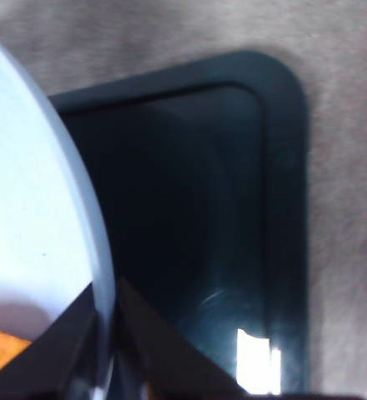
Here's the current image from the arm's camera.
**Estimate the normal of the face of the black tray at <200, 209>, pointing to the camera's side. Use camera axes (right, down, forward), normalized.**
x=-0.39, y=0.00, z=-0.92

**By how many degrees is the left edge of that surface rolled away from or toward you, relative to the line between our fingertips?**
35° away from me

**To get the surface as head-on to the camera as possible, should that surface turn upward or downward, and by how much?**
Turn it 1° upward

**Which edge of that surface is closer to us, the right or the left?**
The right edge

